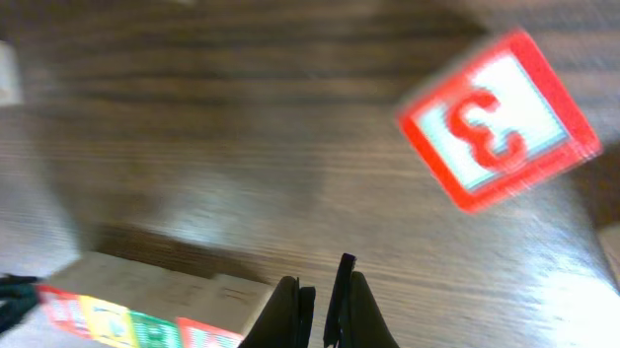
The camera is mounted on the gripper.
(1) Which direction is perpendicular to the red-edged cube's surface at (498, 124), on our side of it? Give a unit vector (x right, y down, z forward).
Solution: [-0.31, 0.34, -0.89]
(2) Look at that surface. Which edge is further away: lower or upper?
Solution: The lower edge.
